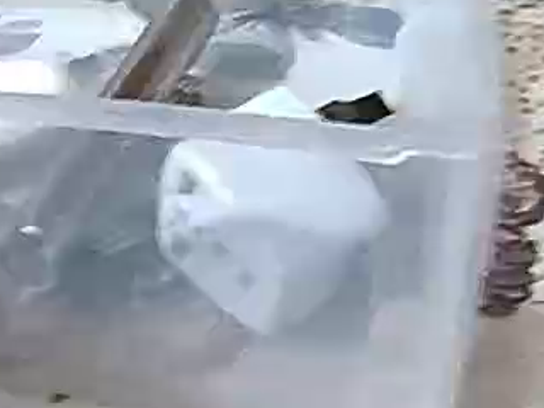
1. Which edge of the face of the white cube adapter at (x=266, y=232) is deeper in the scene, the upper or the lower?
The lower edge.
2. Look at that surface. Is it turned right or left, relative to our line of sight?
Left.
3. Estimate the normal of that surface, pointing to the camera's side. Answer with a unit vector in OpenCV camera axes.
x=-0.18, y=0.66, z=-0.73
